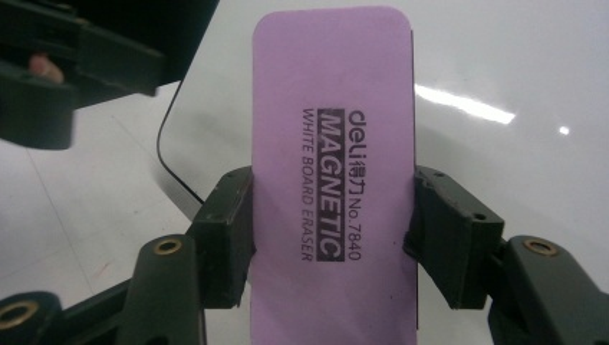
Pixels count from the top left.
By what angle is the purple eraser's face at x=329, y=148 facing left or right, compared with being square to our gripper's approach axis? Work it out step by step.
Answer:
Normal (right, down, forward): [-0.09, 0.01, -1.00]
Fingers: [-0.01, -0.31, 0.95]
Result: left by 6°
